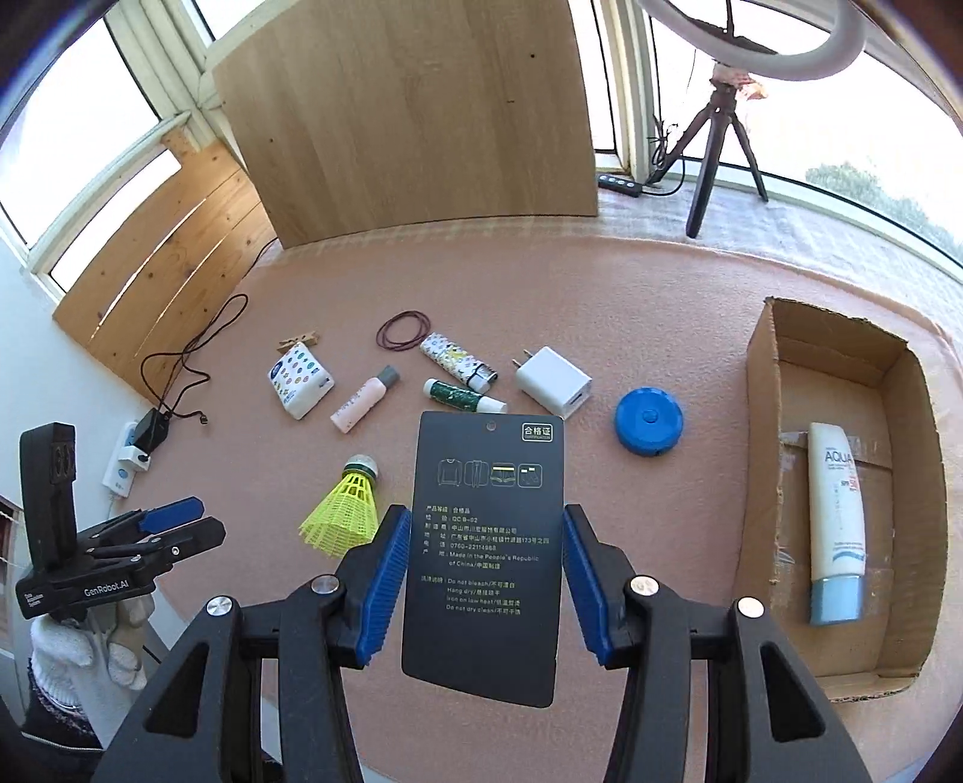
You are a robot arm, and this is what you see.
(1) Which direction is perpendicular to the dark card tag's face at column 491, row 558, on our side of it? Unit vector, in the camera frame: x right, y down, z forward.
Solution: [-0.14, -0.44, -0.88]
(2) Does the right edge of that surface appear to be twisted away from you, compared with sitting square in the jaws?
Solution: No.
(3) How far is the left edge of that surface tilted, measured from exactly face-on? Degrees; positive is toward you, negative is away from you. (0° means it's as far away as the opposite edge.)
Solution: -7
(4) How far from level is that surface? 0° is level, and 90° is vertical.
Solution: 9 degrees.
